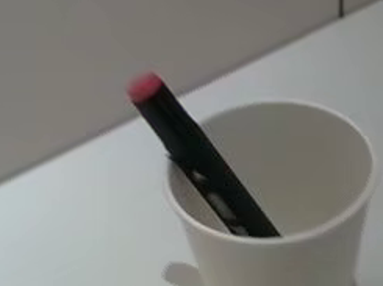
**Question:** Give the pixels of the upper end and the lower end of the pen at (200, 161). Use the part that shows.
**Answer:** (135, 78) and (265, 246)

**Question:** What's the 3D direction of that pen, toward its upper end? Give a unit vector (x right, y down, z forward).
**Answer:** (-0.56, -0.73, -0.40)

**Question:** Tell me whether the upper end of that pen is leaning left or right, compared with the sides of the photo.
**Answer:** Left.

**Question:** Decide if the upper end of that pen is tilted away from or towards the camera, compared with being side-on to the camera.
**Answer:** Towards.

